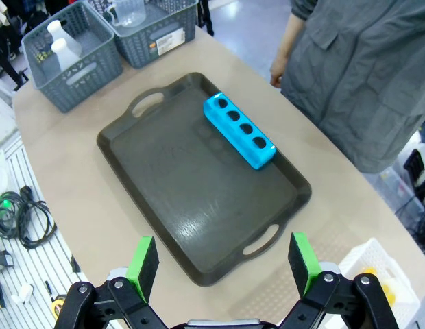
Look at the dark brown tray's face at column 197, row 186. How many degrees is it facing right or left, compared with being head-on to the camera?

left by 4°

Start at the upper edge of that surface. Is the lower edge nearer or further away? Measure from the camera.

nearer

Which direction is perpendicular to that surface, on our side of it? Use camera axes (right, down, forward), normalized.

(-0.01, -0.37, -0.93)

